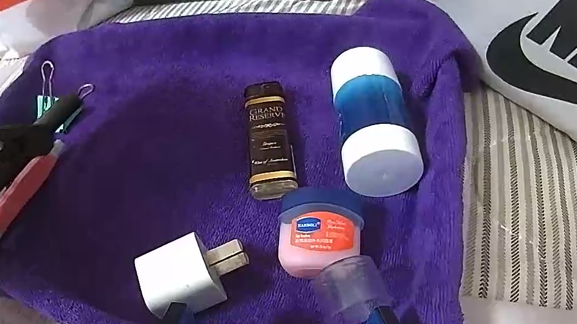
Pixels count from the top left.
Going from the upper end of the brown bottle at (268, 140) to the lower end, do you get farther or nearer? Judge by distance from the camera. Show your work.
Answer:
Ends: lower (274, 199); upper (263, 82)
Axis, upper to lower (right, down, forward): [0.10, 0.76, -0.64]
Result: Nearer
